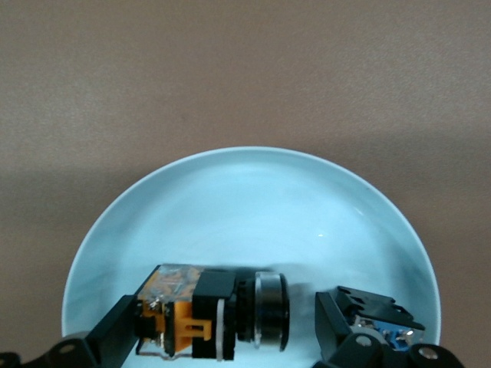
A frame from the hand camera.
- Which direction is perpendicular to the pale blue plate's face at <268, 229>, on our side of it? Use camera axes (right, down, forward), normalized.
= x=0.00, y=0.16, z=-0.99
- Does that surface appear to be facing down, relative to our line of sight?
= yes
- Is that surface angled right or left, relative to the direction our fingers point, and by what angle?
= 0°
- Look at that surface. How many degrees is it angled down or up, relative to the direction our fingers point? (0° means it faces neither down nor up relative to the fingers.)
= down by 5°
